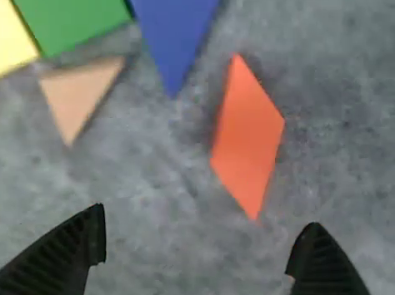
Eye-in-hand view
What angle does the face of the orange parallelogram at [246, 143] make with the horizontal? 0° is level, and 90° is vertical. 3°
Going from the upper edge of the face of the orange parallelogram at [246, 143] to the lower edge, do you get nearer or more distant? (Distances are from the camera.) more distant
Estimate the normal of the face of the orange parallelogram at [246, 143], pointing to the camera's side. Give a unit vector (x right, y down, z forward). [0.05, 0.42, -0.91]
